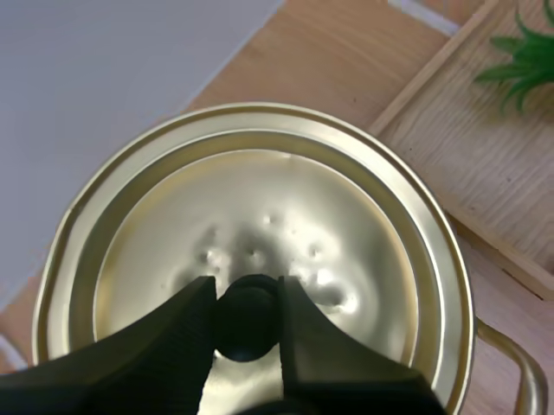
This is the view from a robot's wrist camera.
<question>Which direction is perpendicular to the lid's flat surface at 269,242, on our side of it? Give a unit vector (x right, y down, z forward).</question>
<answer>(-0.03, -0.11, -0.99)</answer>
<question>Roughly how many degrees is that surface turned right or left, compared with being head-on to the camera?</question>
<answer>left by 3 degrees</answer>
